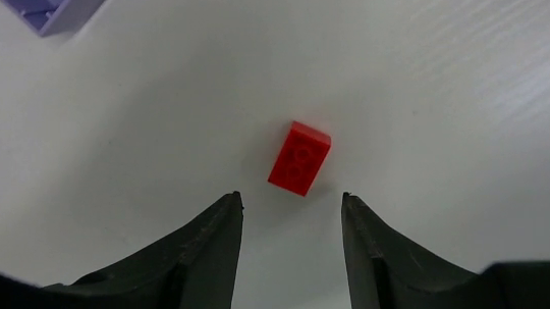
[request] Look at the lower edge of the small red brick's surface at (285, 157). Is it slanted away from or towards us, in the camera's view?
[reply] Away.
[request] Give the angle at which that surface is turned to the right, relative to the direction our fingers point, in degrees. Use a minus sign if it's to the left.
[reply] -5
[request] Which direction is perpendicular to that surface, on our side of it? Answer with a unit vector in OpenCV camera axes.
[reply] [-0.14, 0.34, -0.93]
